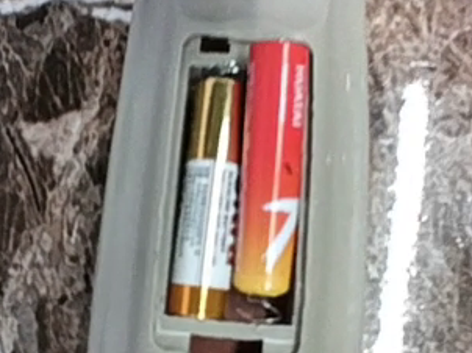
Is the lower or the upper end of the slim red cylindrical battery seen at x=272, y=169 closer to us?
the lower end
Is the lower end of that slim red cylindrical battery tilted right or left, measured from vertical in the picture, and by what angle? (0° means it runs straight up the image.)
4° left
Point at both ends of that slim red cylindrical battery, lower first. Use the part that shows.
x=262, y=295 and x=281, y=42
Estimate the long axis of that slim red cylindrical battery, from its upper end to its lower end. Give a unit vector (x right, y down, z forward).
[-0.08, 0.99, -0.11]
